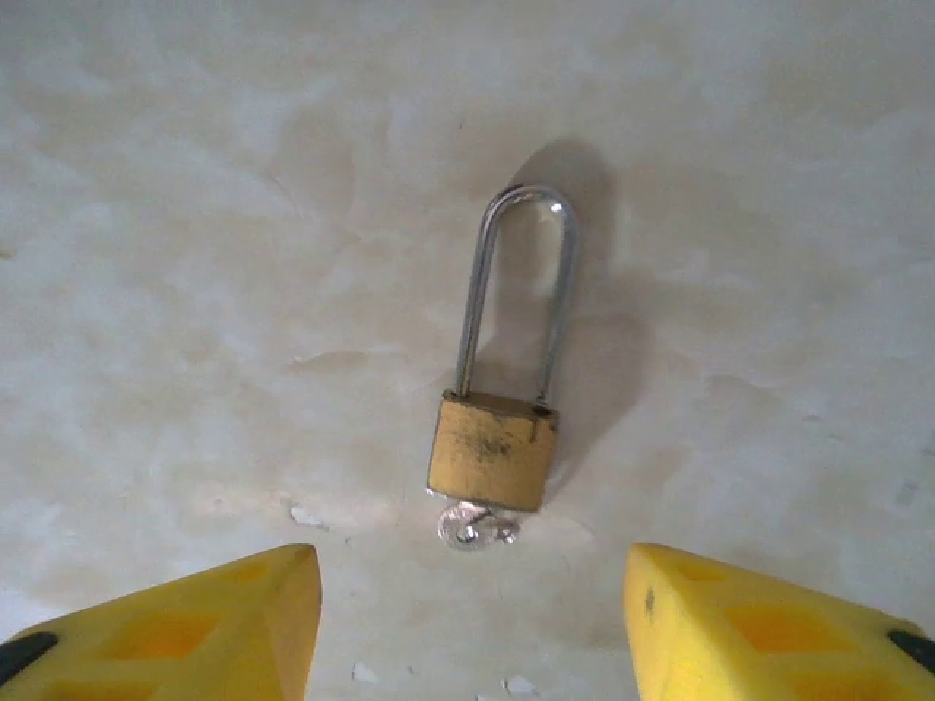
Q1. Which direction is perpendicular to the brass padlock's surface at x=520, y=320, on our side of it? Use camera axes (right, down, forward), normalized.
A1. [-0.07, 0.22, -0.97]

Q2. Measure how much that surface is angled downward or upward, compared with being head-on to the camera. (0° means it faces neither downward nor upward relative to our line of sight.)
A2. 10 degrees down

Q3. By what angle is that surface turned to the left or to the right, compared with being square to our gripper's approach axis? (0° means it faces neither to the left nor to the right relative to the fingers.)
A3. 4 degrees left

